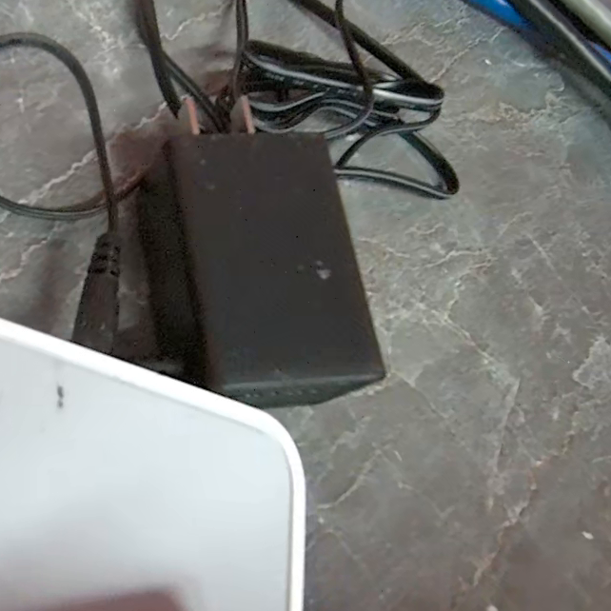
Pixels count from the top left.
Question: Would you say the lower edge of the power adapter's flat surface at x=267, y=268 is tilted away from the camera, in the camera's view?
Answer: no

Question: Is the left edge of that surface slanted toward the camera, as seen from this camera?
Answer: yes

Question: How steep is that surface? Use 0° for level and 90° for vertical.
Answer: 10°

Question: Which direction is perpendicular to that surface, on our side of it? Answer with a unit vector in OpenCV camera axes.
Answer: (0.51, -0.25, -0.82)

